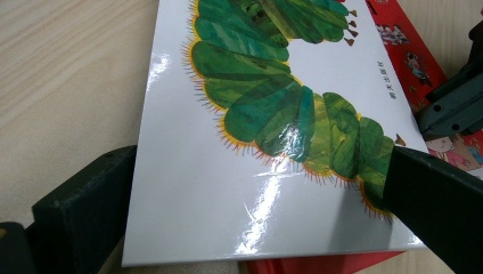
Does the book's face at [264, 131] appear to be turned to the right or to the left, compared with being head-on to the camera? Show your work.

Normal (right, down, forward): [0.28, -0.41, -0.86]
Result: right

